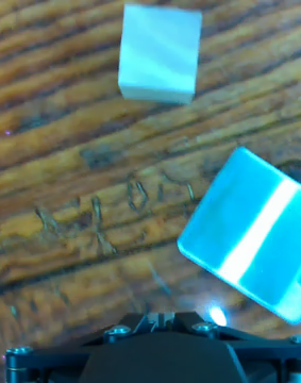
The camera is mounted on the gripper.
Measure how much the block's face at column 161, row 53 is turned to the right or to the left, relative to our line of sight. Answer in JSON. {"direction": "none", "degrees": 0}
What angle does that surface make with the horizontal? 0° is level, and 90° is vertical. 0 degrees
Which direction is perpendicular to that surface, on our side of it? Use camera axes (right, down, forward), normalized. (-0.02, 0.03, -1.00)
